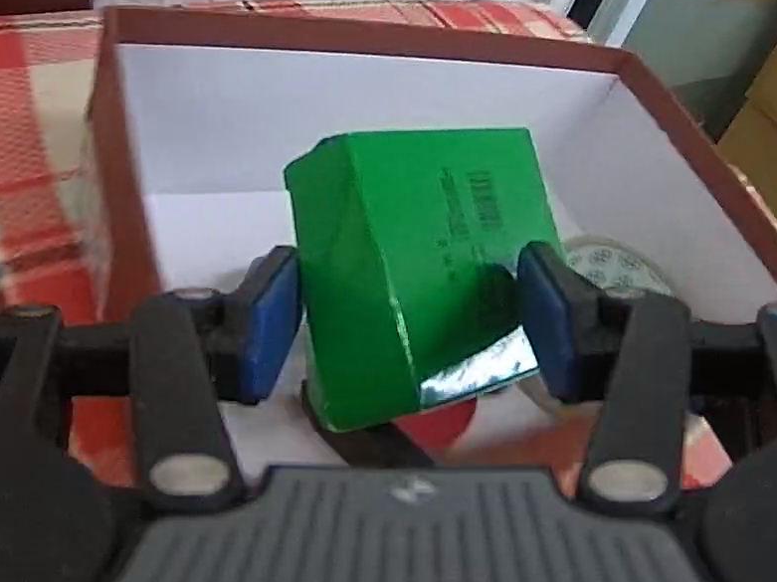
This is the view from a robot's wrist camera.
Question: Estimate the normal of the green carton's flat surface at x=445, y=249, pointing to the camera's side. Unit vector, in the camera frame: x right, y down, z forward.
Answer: x=0.43, y=-0.21, z=-0.88

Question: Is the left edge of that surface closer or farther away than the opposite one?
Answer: closer

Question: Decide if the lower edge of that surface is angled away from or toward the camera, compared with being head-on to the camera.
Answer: toward the camera

